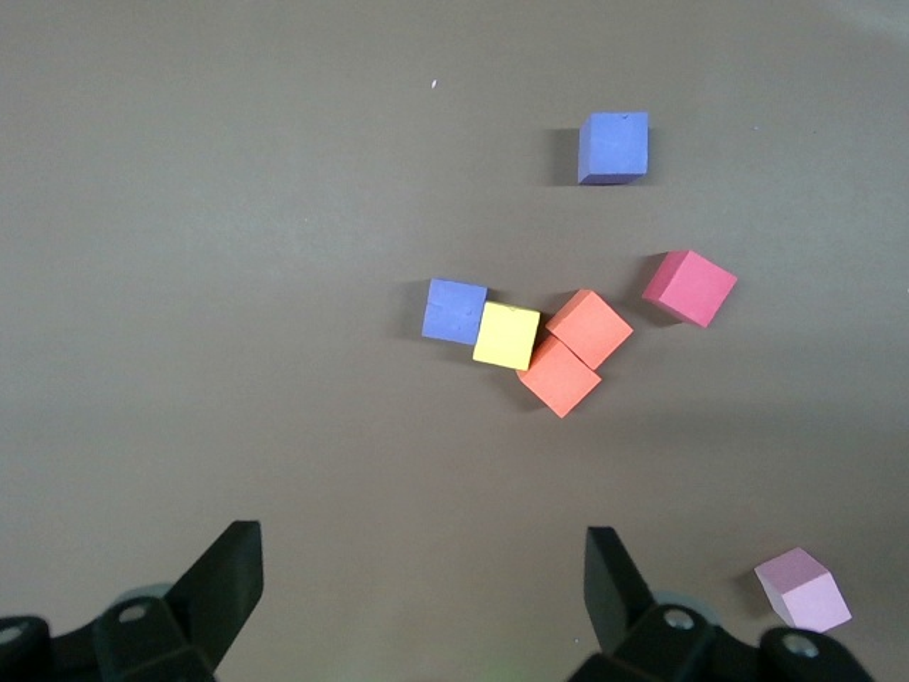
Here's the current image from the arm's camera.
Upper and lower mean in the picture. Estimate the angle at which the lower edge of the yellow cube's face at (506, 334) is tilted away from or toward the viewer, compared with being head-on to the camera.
away from the viewer by 6 degrees
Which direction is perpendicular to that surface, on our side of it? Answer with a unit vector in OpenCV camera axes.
[-0.02, 0.11, -0.99]
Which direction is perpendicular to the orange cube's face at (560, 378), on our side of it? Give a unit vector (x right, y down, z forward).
[-0.03, 0.11, -0.99]
